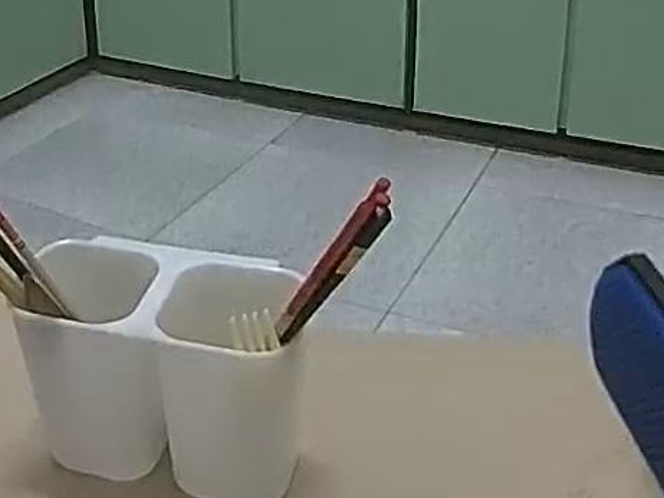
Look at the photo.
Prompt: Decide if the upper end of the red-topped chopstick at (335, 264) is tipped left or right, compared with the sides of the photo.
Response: right

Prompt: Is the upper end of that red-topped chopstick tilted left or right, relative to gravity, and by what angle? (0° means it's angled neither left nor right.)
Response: right by 26 degrees

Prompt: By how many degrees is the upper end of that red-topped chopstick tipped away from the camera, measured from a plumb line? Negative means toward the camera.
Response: -17

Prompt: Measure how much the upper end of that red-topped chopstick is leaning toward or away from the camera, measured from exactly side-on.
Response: toward the camera by 45 degrees

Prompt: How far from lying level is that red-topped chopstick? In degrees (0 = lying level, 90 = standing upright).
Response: 60 degrees

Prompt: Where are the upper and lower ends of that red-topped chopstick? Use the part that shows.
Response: (394, 185) and (274, 341)

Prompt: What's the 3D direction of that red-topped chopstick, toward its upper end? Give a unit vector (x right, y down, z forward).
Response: [0.43, -0.59, -0.69]

